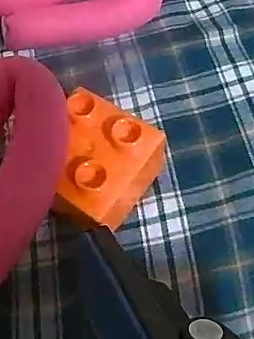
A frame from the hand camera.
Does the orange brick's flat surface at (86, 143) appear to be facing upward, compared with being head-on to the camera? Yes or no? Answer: Yes
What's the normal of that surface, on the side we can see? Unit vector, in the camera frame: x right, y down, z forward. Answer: (0.08, -0.42, -0.90)
